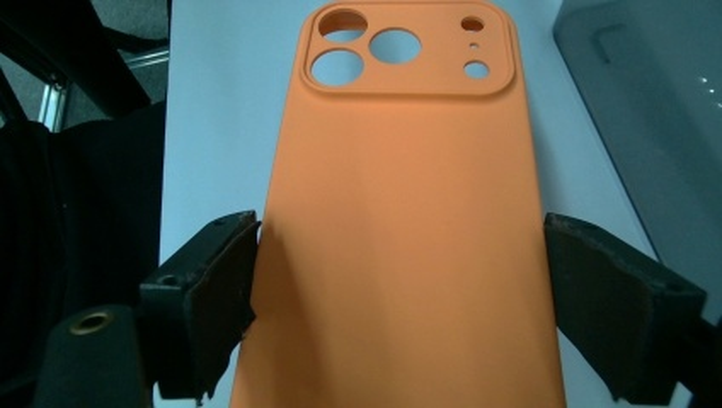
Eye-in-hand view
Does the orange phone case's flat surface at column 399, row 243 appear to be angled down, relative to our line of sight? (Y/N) N
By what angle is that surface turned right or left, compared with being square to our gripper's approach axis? 5° left
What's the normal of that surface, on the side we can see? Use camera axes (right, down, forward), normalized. x=-0.06, y=-0.38, z=-0.92
